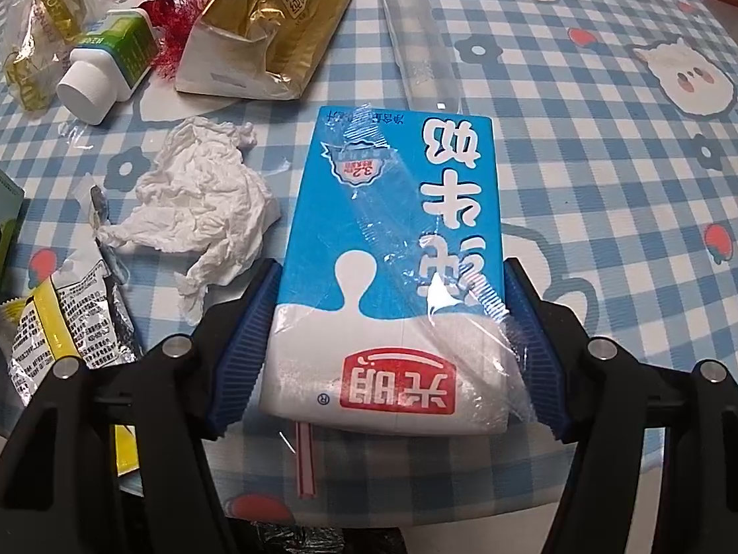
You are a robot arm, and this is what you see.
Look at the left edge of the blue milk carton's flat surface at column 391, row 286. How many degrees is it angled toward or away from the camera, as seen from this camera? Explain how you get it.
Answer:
Normal (right, down, forward): x=-0.04, y=-0.34, z=-0.94
Result: 0 degrees
